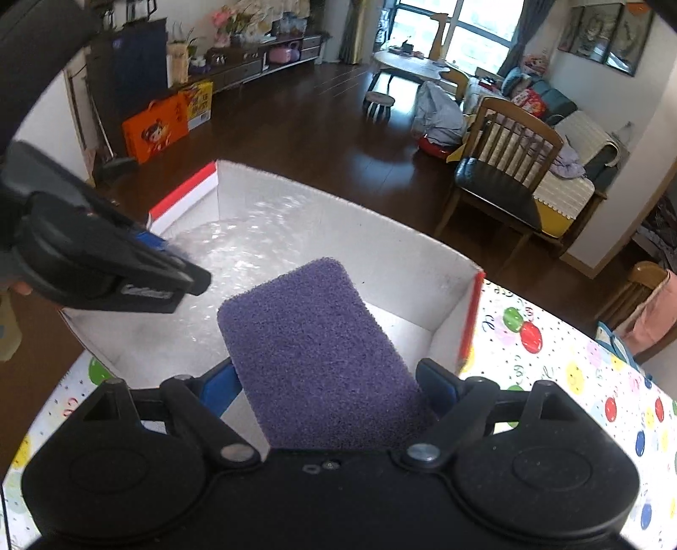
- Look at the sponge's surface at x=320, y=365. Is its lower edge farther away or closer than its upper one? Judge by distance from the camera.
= Closer.
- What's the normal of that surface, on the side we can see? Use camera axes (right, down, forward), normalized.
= [0.06, -0.58, -0.81]
